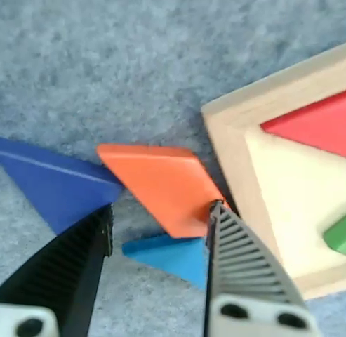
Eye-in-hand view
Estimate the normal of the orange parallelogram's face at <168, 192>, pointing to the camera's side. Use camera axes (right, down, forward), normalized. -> x=0.15, y=0.67, z=-0.72
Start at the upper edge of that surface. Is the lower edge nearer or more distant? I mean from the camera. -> more distant
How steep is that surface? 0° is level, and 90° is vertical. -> 4 deg
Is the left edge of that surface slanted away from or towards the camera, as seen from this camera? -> towards
